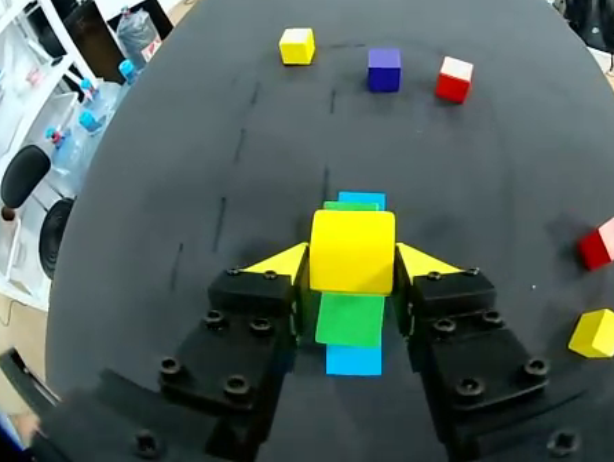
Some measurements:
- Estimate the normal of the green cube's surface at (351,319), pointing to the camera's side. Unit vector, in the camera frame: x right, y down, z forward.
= [-0.19, -0.34, -0.92]
